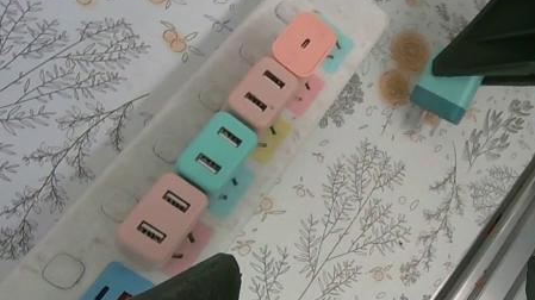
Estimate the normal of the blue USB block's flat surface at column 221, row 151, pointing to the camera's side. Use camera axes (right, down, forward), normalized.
(0.23, -0.30, -0.92)
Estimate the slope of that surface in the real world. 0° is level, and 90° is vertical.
1°.
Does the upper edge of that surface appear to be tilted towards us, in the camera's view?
No.
